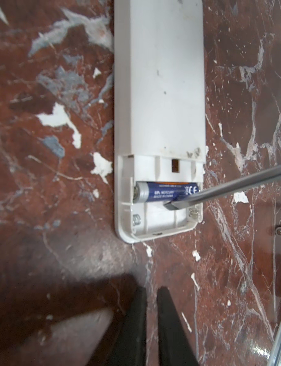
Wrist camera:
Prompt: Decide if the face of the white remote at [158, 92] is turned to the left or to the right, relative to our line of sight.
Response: to the right

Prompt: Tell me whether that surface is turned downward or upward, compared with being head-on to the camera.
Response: upward

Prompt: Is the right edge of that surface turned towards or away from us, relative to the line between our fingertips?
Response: away from us

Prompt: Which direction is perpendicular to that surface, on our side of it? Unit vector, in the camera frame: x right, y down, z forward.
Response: (0.55, -0.07, -0.83)

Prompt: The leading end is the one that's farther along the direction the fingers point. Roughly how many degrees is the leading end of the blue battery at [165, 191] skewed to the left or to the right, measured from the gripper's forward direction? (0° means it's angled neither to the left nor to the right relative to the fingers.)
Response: 54° to the right

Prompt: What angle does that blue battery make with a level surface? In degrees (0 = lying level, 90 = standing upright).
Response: 3°

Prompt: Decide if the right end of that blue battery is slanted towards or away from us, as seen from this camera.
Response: away from us

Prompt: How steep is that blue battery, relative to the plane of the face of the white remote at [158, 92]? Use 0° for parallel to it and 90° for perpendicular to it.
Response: 2°

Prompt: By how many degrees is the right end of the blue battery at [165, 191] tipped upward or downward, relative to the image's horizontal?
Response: 5° upward

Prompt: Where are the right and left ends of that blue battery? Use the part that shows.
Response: [199, 188] and [132, 194]

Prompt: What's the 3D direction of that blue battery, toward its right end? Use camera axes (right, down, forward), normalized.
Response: (0.81, -0.03, 0.58)

